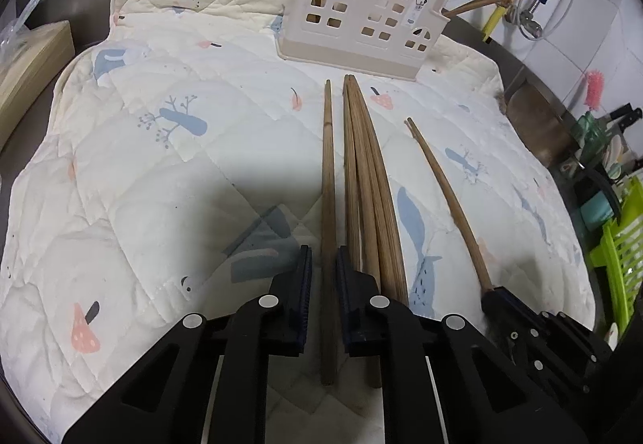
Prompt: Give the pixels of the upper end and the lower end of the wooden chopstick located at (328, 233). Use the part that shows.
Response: (327, 80) and (328, 385)

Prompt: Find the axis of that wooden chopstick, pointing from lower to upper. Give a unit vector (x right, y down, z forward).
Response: (0.01, -0.88, 0.48)

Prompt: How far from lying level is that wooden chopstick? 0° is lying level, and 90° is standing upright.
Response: 1°

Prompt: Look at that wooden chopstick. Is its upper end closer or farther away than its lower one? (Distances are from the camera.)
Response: farther away

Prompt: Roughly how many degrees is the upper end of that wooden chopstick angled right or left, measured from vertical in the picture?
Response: 0°

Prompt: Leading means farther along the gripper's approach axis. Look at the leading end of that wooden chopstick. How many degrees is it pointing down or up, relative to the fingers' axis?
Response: 39° up

